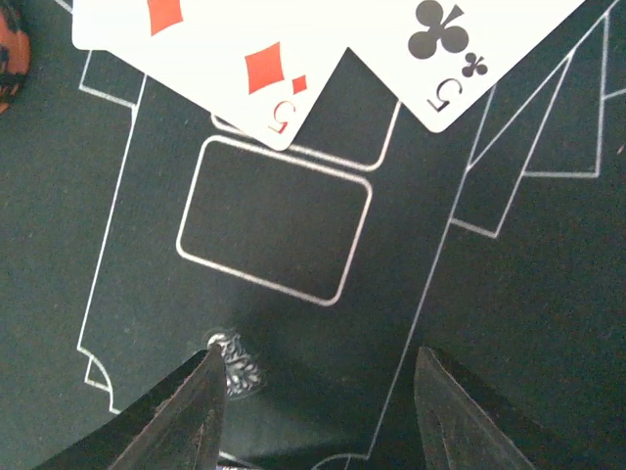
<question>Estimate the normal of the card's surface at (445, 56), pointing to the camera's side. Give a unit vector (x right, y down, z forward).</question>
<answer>[-0.13, 0.07, -0.99]</answer>
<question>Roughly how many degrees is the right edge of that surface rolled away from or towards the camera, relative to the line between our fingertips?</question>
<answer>6° towards.</answer>
